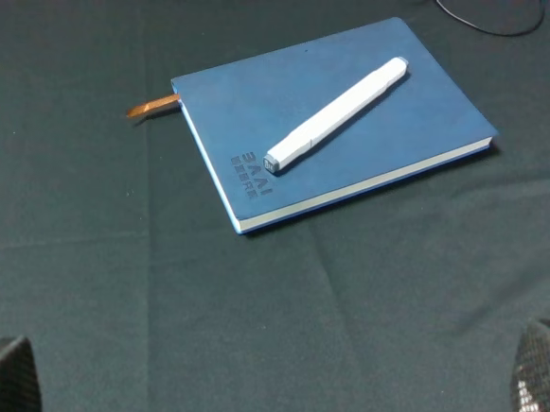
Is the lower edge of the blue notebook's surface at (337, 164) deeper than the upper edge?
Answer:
No.
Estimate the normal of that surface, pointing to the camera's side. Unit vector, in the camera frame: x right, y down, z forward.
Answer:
x=0.02, y=-0.59, z=-0.81
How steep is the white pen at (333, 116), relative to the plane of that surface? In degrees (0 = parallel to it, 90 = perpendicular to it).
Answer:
1 deg.
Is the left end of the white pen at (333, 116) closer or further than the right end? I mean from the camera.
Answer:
Closer.
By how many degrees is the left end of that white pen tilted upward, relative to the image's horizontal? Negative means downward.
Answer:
-37
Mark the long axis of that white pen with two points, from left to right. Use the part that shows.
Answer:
(265, 167) and (406, 60)
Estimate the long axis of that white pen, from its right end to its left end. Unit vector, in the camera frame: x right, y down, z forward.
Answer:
x=-0.70, y=0.56, z=-0.44
